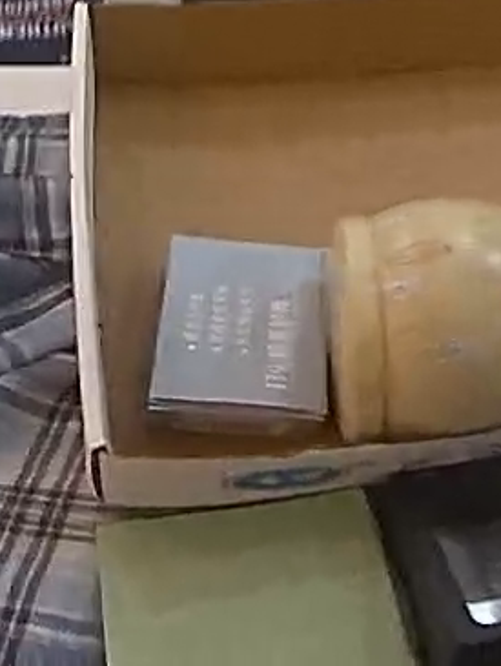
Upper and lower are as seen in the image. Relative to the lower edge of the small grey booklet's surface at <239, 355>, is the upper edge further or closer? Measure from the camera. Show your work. Normal (right, down, forward): (0.06, -0.56, -0.83)
Result: Further.
